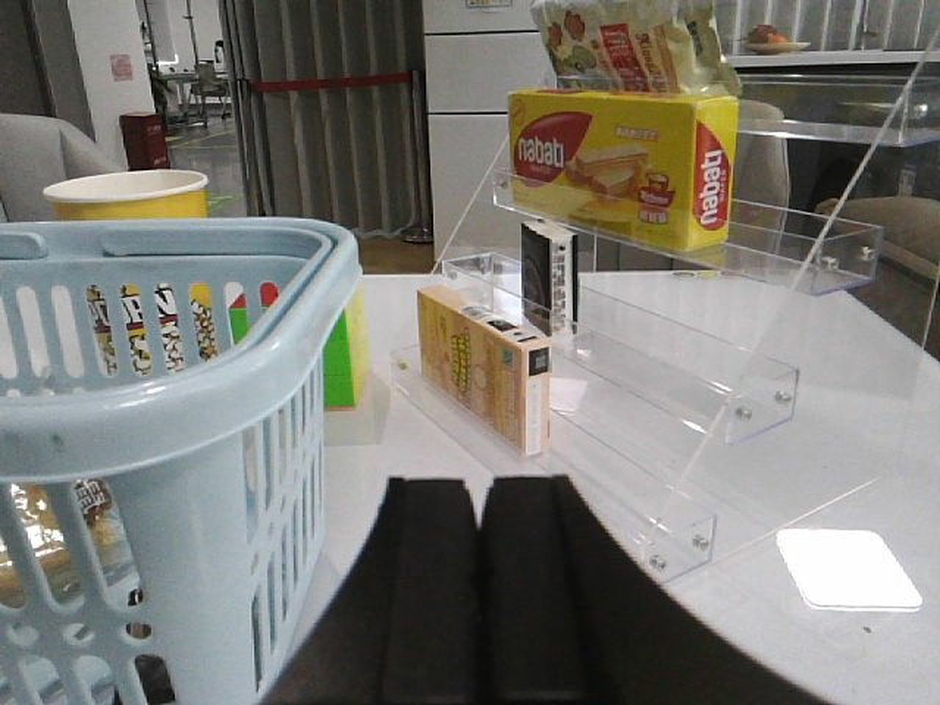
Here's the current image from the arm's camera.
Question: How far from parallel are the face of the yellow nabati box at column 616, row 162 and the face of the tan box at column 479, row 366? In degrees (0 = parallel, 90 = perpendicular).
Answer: 3 degrees

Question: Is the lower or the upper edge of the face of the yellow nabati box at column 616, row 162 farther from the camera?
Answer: the lower edge

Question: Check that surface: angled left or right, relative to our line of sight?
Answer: left

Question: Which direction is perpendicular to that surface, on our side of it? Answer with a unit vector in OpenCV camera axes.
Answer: x=-0.85, y=0.25, z=-0.47

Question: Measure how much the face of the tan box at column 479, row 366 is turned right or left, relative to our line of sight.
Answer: 61 degrees left

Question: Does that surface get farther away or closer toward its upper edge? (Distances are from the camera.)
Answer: closer

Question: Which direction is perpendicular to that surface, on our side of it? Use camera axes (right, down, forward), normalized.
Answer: x=-0.86, y=0.20, z=-0.47

